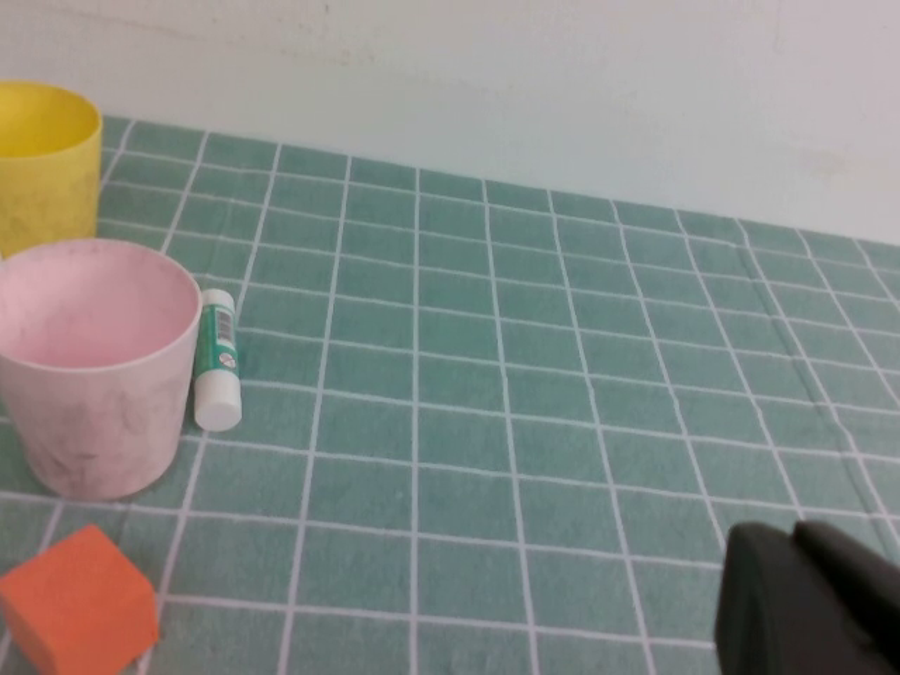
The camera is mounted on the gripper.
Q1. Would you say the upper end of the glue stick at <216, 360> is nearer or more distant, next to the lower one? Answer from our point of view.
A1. More distant.

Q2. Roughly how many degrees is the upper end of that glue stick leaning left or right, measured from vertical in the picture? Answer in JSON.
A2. {"direction": "none", "degrees": 0}

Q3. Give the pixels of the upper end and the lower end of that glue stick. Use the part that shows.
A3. <216, 290> and <216, 431>

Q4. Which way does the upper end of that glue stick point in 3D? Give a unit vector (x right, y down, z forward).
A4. [-0.20, -0.67, 0.71]

